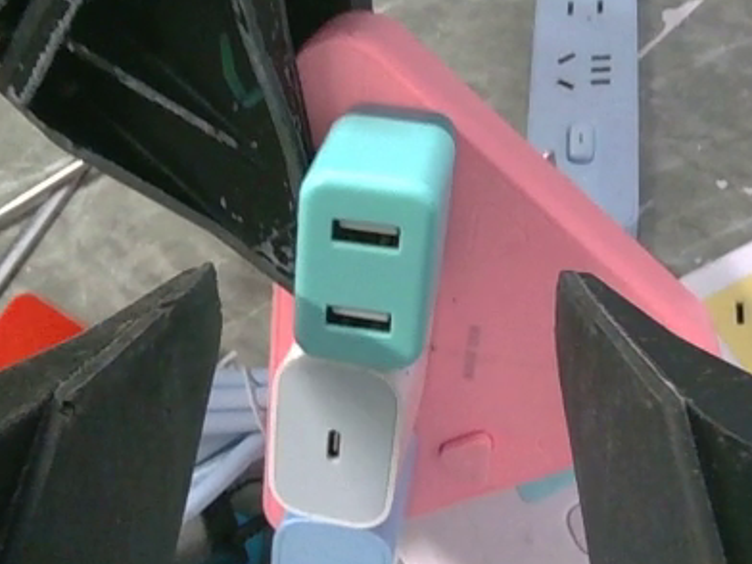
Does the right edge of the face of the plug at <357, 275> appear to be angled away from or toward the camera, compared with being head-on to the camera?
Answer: toward the camera
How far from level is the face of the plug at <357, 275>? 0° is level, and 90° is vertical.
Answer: 48 degrees
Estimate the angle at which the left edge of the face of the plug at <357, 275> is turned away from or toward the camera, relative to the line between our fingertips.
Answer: away from the camera by 8 degrees
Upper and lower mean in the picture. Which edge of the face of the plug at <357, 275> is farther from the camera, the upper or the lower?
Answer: the lower edge
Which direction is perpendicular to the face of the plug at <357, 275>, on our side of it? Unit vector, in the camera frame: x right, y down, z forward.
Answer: [-0.20, 0.42, -0.88]
